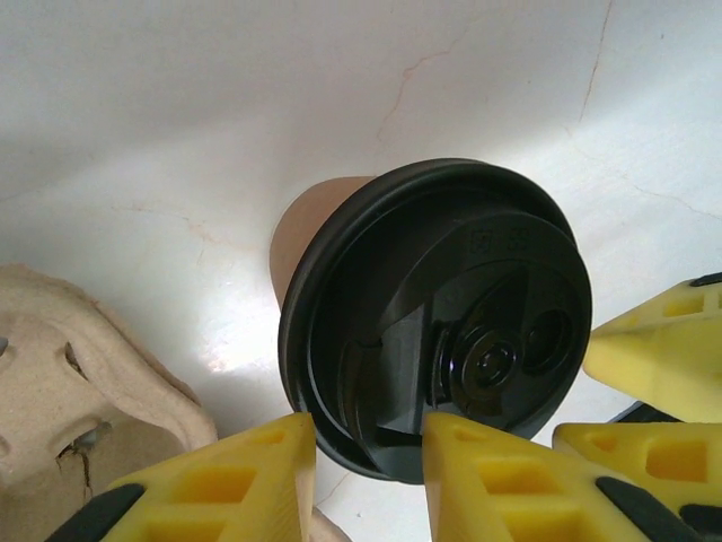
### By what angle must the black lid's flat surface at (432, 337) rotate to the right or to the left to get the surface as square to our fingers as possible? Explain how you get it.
Normal (right, down, forward): [0.43, 0.26, -0.86]
Fingers: [0.01, -0.43, 0.90]
Result: Turn it 26 deg to the left

